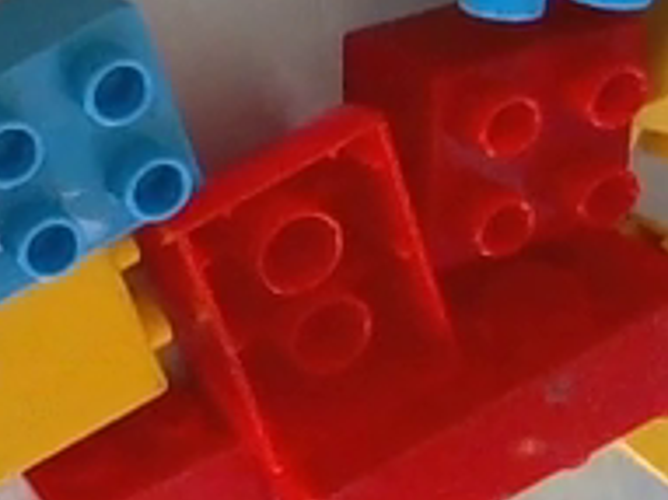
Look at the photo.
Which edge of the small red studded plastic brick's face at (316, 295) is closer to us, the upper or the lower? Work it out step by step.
Normal (right, down, forward): [0.54, 0.41, -0.74]
Result: Upper.

